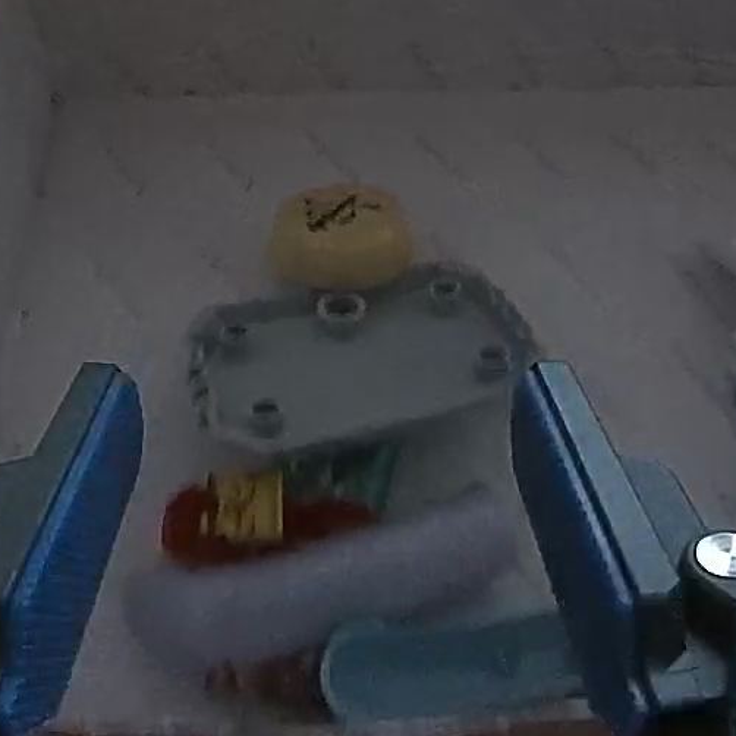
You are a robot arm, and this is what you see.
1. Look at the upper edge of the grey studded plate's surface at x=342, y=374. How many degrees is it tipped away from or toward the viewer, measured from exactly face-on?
Away from the viewer by 29°
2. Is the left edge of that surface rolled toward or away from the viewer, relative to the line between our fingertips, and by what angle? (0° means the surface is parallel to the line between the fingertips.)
Toward the viewer by 2°
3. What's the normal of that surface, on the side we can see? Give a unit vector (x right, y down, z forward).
(0.09, -0.49, -0.87)
